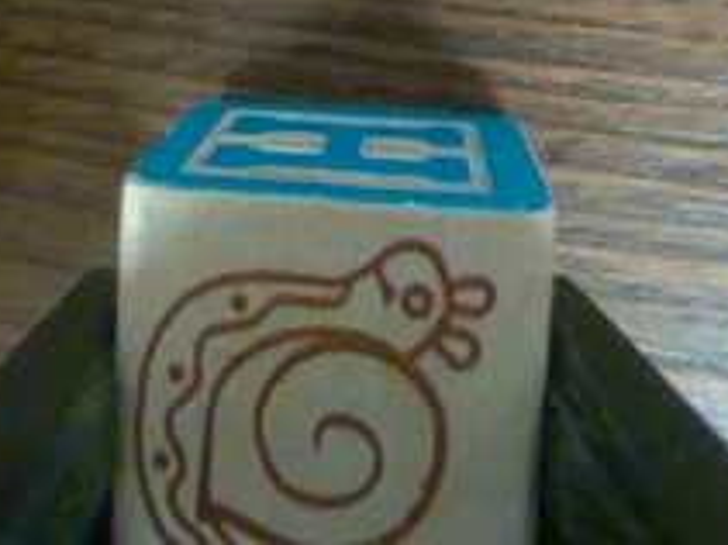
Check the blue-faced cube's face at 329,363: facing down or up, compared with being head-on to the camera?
down
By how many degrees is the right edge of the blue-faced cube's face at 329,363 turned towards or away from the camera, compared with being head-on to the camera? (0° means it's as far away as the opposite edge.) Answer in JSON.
{"direction": "away", "degrees": 1}
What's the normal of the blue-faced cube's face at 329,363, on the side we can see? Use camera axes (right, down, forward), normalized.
(0.04, 0.31, -0.95)
